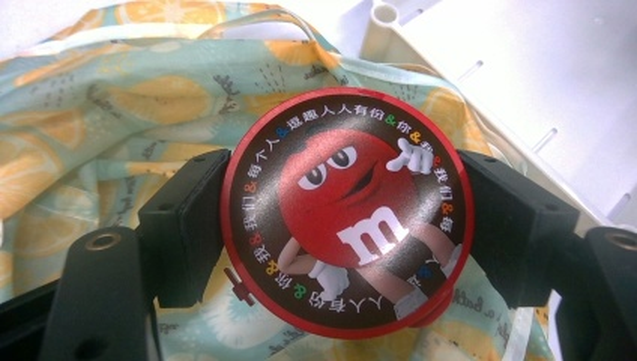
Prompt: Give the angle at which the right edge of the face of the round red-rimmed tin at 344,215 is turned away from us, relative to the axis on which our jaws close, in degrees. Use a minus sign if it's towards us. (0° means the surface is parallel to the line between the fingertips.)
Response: 0

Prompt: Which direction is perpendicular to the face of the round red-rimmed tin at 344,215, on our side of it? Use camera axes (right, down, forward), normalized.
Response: [-0.01, -0.19, -0.98]

